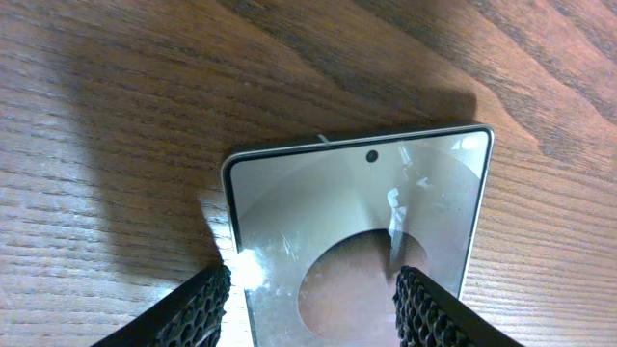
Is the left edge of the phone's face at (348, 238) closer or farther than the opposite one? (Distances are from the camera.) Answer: closer
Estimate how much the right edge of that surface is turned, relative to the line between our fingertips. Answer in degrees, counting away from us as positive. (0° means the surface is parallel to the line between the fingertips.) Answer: 13
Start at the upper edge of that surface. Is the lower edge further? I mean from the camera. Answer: yes
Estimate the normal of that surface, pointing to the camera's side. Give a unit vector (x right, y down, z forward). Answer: (0.21, 0.39, -0.90)
